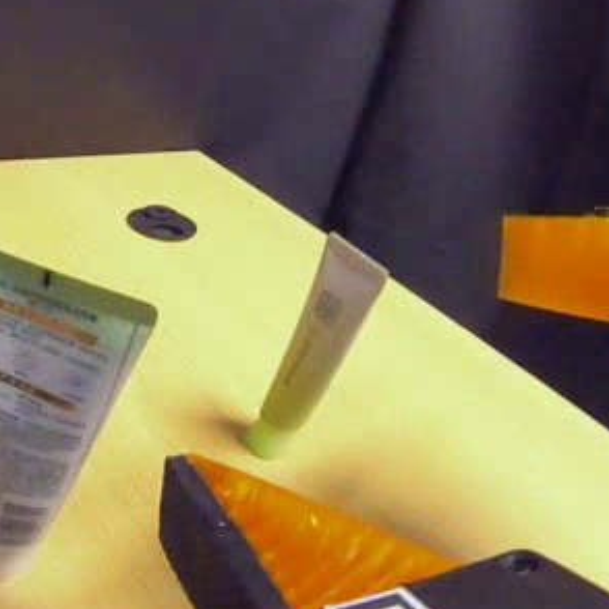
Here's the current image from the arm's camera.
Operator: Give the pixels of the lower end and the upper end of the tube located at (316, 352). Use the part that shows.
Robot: (258, 455) and (366, 245)
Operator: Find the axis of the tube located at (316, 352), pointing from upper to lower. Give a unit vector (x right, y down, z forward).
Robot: x=-0.29, y=0.76, z=0.59
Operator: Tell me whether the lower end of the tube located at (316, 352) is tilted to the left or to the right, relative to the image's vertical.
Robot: left
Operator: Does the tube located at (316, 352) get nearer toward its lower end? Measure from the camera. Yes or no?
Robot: no
